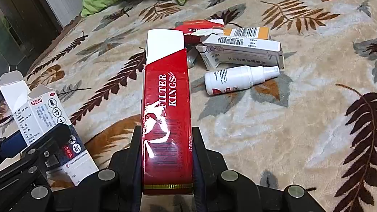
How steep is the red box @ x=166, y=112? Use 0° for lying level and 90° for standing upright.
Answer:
19 deg
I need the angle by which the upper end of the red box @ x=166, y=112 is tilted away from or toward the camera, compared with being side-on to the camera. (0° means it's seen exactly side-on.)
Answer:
away from the camera by 26 deg
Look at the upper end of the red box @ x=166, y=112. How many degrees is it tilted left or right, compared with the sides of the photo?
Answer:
right by 1 deg
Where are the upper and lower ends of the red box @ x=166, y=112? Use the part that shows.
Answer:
x=167, y=29 and x=164, y=194
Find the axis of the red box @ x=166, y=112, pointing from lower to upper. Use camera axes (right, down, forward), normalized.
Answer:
[-0.03, -0.91, 0.41]
